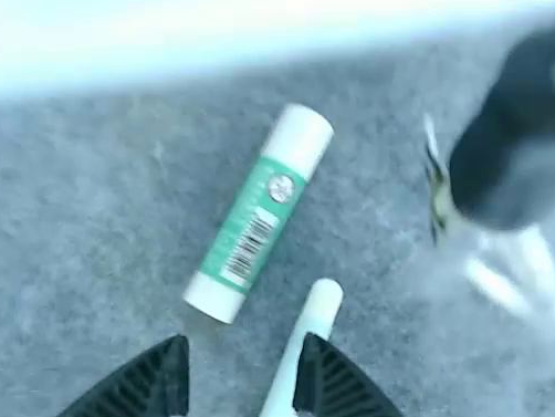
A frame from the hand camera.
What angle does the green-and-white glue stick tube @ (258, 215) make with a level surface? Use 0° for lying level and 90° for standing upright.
0 degrees
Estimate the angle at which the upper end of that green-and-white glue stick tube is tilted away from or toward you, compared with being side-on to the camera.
away by 7 degrees
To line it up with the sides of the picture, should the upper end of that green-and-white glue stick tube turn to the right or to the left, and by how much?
turn it left by 29 degrees
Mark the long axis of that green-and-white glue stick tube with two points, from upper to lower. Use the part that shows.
(316, 112) and (204, 312)
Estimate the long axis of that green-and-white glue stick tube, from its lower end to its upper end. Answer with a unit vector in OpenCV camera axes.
[0.48, -0.86, 0.15]
